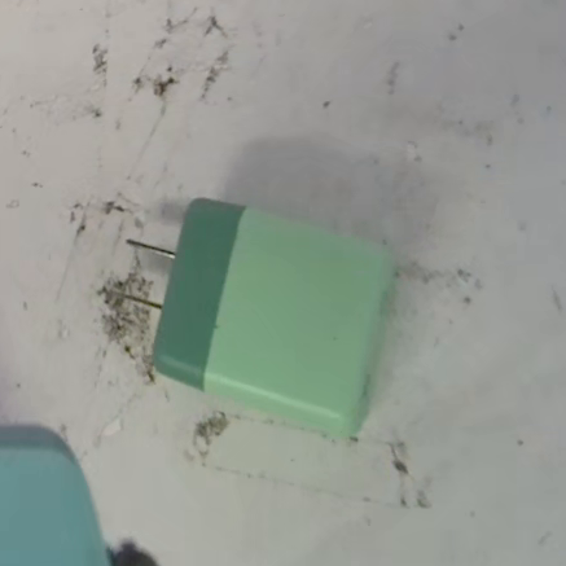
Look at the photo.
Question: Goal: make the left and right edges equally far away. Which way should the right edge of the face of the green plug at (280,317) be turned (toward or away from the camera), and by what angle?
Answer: turn it 7 deg away from the camera

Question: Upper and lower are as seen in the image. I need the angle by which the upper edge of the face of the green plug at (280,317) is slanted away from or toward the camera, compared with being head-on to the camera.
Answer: 3 deg away from the camera

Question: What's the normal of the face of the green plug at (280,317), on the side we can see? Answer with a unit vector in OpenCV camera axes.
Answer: (-0.13, -0.09, -0.99)

